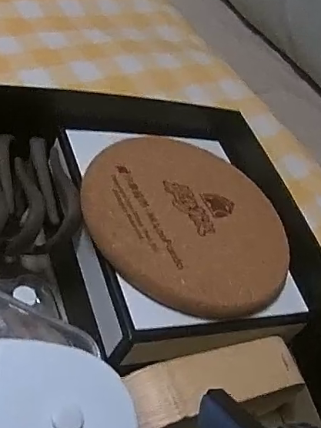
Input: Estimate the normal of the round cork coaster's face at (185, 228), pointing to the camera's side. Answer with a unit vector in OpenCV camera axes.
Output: (0.39, -0.65, -0.66)
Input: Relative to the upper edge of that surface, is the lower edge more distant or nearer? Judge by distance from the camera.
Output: nearer
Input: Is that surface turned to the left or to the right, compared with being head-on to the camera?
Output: right
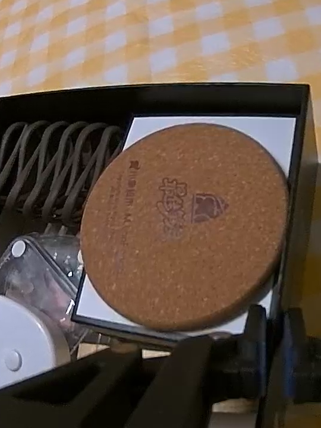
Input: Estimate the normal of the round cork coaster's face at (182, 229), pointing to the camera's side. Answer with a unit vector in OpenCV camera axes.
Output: (-0.38, -0.41, -0.83)
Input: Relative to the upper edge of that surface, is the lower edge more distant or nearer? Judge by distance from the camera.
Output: nearer
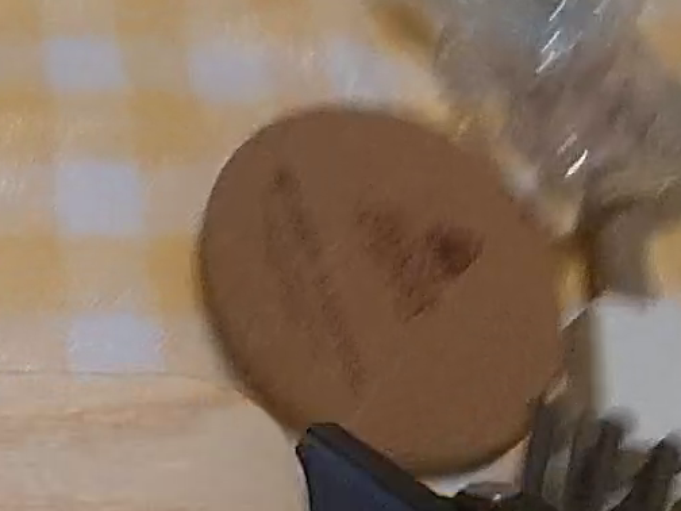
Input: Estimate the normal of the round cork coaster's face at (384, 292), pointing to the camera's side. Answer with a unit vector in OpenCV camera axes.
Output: (0.38, -0.47, -0.80)
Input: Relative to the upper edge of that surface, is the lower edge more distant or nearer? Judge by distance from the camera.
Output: nearer
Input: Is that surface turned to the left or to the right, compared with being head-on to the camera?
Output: right
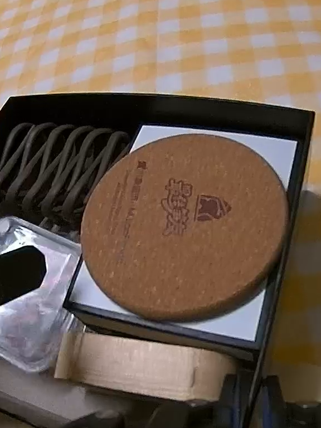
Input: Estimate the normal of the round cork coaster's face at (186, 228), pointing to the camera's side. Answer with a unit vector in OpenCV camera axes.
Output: (-0.25, -0.51, -0.82)
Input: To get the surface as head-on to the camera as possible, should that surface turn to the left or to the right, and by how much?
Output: turn it 13 degrees right
